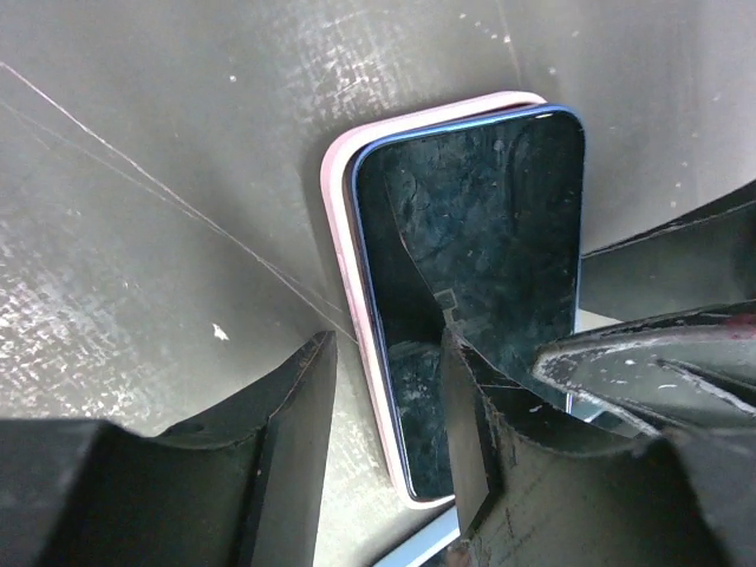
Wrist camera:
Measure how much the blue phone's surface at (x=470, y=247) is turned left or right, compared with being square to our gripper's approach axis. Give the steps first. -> Normal (right, down, forward): (0.30, 0.40, -0.86)
Fingers: (0.02, -0.76, 0.65)
Result: Right by 21 deg.
